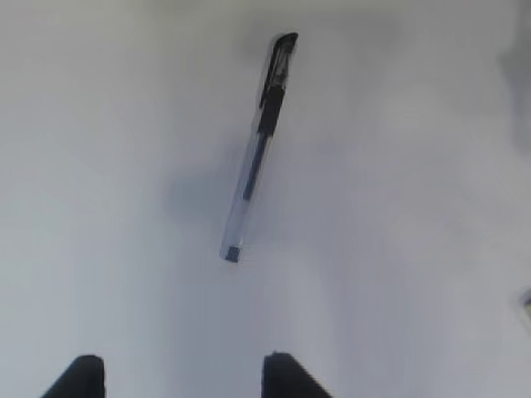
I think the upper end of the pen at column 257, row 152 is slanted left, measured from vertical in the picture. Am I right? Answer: no
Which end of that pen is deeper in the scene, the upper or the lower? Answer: upper
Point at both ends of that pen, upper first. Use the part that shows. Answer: column 290, row 32 and column 226, row 260
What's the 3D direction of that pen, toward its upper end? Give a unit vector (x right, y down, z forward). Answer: [0.25, -0.95, 0.19]
